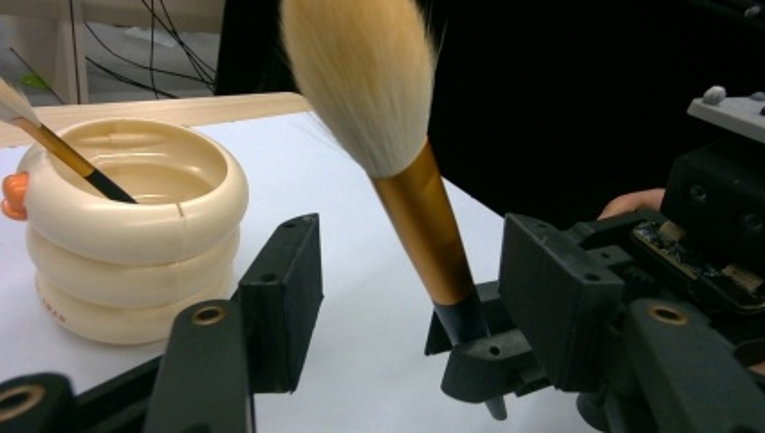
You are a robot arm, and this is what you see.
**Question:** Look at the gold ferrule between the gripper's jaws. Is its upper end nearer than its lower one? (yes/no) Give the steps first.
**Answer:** Ends: upper [399, 151]; lower [456, 302]
Axis, lower to upper (right, down, forward): x=-0.33, y=-0.69, z=-0.64
Result: Yes

